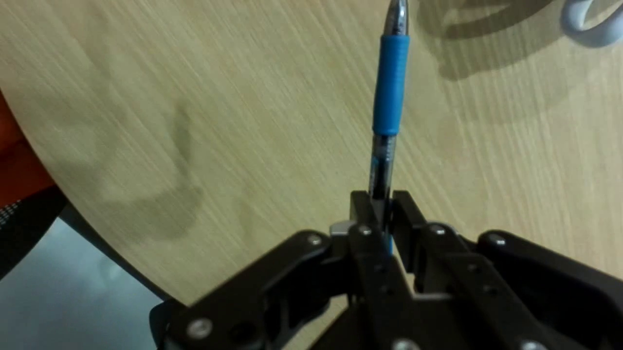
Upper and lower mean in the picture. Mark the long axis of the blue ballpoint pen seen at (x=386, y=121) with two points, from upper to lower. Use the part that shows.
(x=400, y=0) and (x=375, y=230)
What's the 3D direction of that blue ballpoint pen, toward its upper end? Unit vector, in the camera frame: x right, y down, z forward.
(0.04, -0.94, -0.33)
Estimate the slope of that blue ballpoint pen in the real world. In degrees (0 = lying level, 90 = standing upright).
15 degrees
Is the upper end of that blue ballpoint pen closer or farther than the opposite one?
Closer
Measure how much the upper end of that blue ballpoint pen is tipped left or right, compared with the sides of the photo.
Right by 6 degrees
